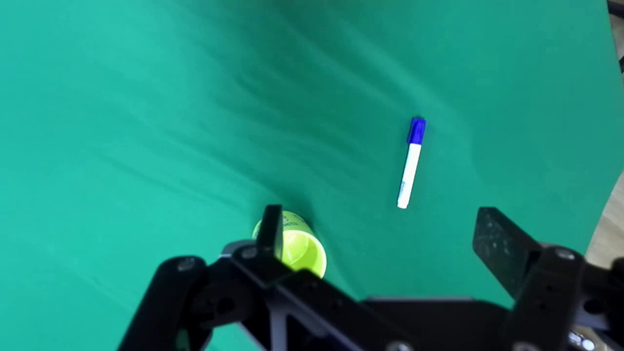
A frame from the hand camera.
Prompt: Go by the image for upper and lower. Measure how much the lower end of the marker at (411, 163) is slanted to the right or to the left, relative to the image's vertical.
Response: 12° left

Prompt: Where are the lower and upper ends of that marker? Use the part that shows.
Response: (401, 208) and (420, 117)

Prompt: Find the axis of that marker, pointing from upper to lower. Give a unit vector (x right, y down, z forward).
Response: (-0.16, 0.98, 0.14)

